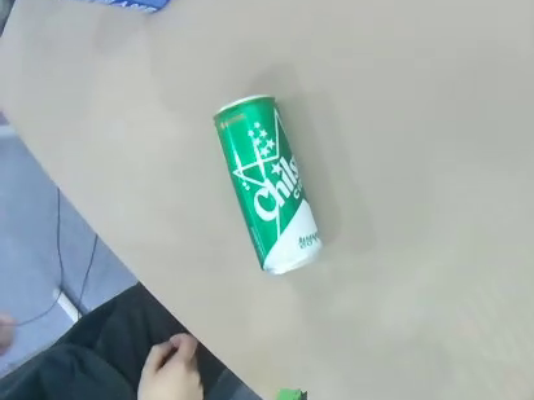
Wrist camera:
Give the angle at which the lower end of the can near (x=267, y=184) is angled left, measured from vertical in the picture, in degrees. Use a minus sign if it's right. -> -17
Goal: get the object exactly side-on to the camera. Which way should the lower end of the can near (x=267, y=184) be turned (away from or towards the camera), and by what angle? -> turn it away from the camera by 3 deg
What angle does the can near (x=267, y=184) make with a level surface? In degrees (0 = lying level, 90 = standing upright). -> 0 deg
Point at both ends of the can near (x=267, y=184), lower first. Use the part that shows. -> (x=295, y=268) and (x=242, y=99)
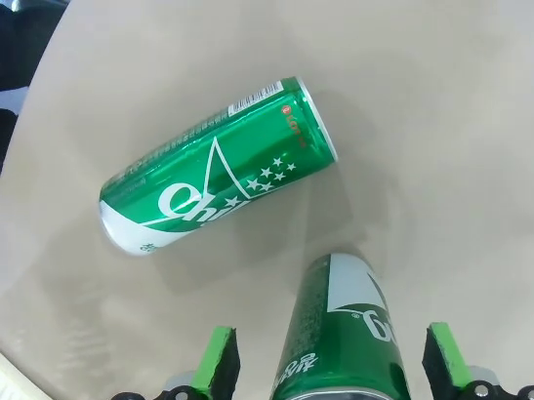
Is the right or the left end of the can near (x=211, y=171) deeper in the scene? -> the left end
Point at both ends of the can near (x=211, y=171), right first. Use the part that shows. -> (x=319, y=115) and (x=108, y=234)
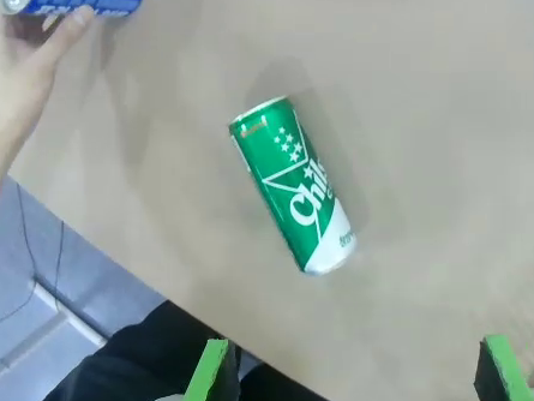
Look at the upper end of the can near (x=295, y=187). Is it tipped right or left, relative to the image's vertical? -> left
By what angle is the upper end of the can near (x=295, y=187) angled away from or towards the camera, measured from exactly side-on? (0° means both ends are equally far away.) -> towards the camera by 7 deg
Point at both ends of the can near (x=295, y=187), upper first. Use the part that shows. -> (x=254, y=107) and (x=336, y=266)
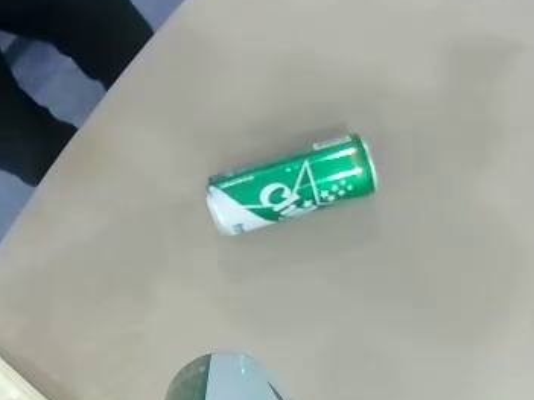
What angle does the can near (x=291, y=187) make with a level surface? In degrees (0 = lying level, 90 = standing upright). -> 0 deg
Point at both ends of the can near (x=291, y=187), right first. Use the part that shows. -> (x=373, y=163) and (x=210, y=213)
